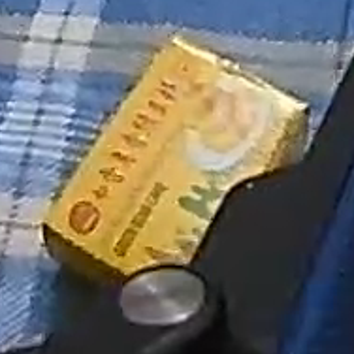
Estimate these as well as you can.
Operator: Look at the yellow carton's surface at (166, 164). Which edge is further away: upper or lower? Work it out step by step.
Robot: Normal (right, down, forward): (-0.07, -0.43, -0.90)
Result: The upper edge
